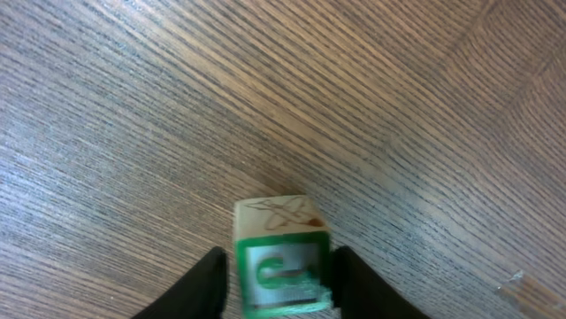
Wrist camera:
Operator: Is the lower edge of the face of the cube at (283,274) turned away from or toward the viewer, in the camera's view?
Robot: Away.
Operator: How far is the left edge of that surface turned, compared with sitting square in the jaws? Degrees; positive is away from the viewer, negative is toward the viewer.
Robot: -5
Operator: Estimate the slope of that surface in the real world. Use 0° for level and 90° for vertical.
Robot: 9 degrees.
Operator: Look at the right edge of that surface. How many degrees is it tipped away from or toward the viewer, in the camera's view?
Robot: 5 degrees away.
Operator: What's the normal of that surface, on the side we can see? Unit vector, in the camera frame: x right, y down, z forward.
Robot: (0.08, 0.08, -0.99)
